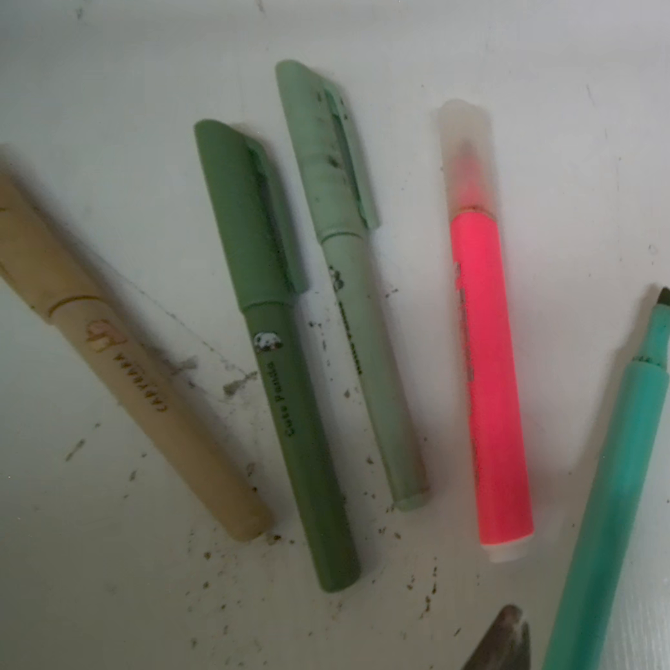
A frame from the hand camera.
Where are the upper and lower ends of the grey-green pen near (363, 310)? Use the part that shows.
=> (305, 61) and (411, 509)
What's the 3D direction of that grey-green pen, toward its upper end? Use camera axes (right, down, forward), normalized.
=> (-0.17, -0.93, 0.34)
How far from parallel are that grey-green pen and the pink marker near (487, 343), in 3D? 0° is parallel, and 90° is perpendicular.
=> 9°
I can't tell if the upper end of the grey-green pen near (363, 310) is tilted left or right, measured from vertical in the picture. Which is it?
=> left
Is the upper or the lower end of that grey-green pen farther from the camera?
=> the upper end
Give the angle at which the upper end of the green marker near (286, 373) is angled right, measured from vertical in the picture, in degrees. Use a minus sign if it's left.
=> -14
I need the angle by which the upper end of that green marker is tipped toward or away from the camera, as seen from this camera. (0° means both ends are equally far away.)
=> 19° away from the camera
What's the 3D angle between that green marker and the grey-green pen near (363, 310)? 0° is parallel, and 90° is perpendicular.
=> 1°
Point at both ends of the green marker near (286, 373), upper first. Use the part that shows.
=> (225, 122) and (339, 590)
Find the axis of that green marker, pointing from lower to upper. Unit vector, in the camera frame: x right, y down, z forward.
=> (-0.19, -0.93, 0.33)
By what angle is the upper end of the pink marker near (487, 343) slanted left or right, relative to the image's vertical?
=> 6° left
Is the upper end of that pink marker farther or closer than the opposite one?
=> farther
